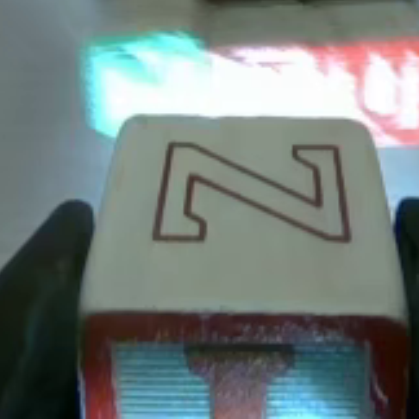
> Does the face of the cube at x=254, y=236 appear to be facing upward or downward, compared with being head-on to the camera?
Up
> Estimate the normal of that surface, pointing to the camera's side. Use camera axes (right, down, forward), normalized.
[-0.02, -0.75, -0.66]
